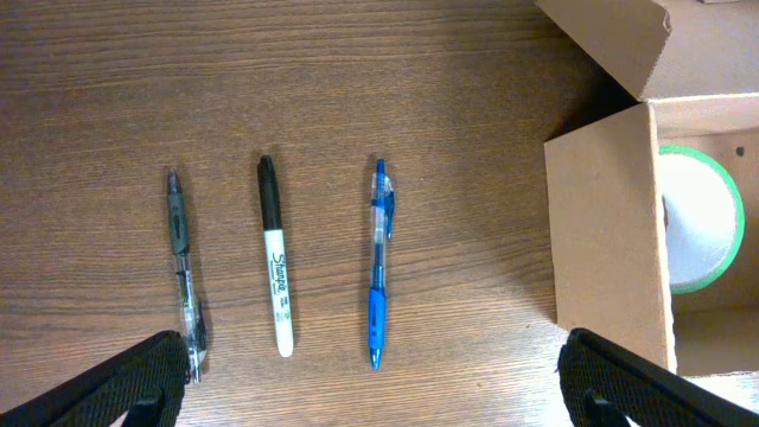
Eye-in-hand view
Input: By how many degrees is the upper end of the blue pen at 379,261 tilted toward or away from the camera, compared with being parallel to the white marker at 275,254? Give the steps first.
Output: Ends: upper 384,159; lower 374,369
Axis, lower to upper (right, down, forward): x=0.05, y=-1.00, z=0.07
Other ends: upper 264,155; lower 287,356
Other axis, lower to upper: x=-0.11, y=-0.99, z=0.01
Result: Away from the camera by 3°.
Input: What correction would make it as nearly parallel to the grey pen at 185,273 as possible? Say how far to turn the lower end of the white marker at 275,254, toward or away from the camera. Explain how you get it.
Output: Ends: lower 287,356; upper 264,155
Axis, upper to lower (right, down, forward): x=0.11, y=0.99, z=-0.01
Other ends: lower 202,381; upper 169,169
Other axis, upper to lower: x=0.15, y=0.99, z=-0.01
Result: 0°.
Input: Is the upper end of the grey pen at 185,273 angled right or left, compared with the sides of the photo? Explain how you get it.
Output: Ends: upper 169,169; lower 202,381
Result: Left.
